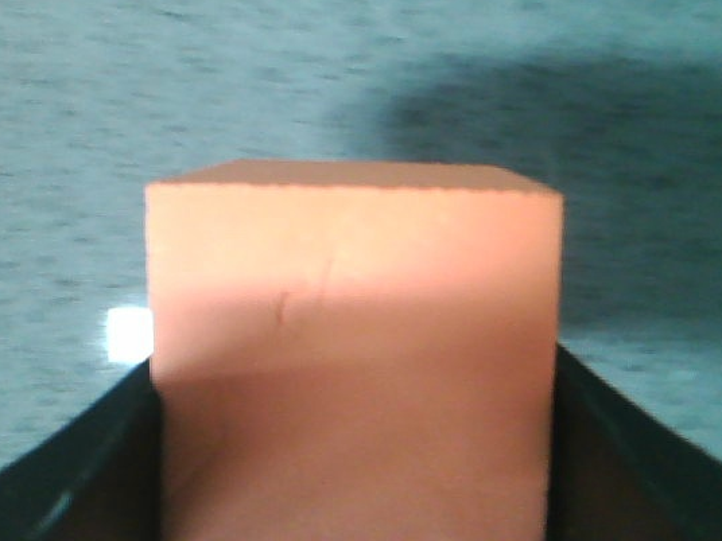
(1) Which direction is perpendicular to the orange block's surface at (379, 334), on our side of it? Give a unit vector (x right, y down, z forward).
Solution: [-0.03, 0.19, -0.98]
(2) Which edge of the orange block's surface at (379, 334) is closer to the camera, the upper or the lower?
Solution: Upper.
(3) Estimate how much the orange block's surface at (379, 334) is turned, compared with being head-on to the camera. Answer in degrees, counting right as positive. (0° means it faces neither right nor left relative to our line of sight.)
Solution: 0
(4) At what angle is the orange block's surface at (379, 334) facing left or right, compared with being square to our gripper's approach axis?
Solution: Left by 2°.
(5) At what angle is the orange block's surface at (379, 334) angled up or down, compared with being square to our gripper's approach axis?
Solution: Up by 16°.
